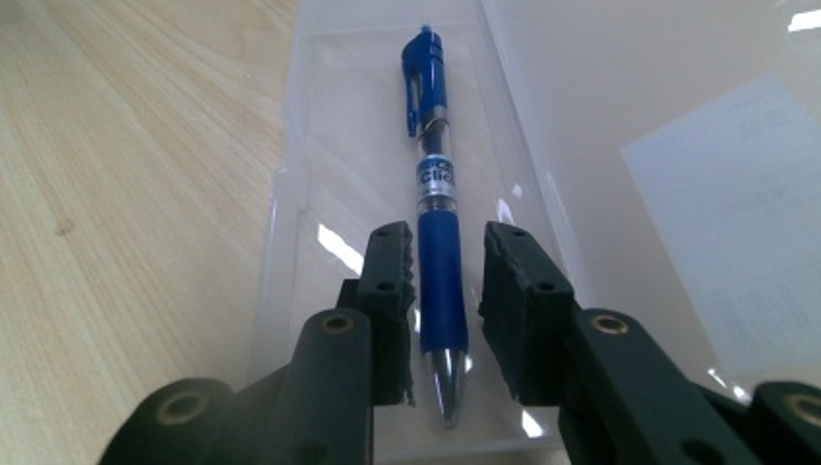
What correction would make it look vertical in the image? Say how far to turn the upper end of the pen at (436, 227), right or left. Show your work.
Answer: Ends: upper (422, 26); lower (451, 427)
Result: Turn it right by 4 degrees.
